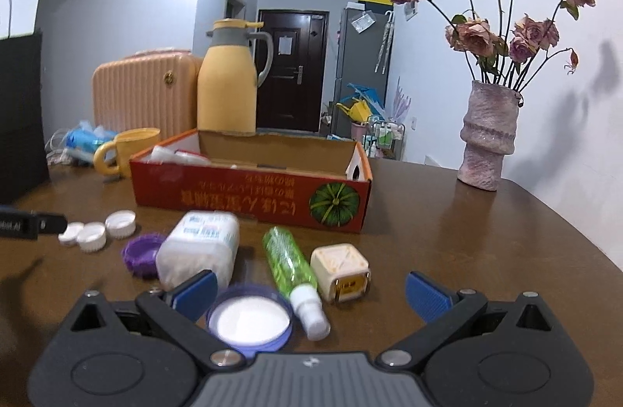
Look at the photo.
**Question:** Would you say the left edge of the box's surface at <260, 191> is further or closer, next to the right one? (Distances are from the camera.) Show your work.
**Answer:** Normal (right, down, forward): x=-0.09, y=0.46, z=-0.89
Result: further

